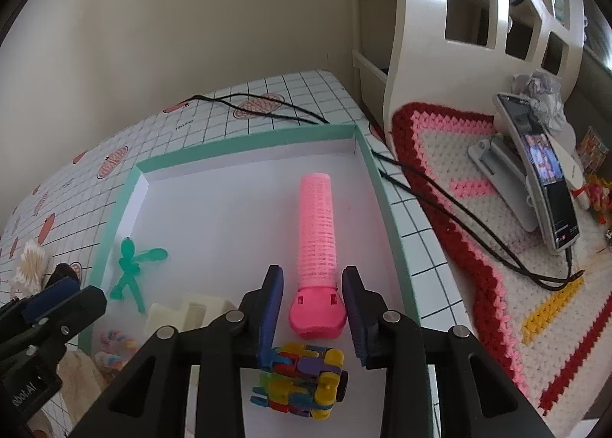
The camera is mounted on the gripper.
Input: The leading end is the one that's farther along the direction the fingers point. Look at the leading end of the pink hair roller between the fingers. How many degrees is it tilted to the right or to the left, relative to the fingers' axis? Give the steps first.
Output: Ends: upper <316, 173>; lower <318, 339>
Axis, lower to upper (right, down, forward): [0.01, -0.79, 0.61]
Fingers: [0.01, -0.29, 0.96]
Result: 0 degrees
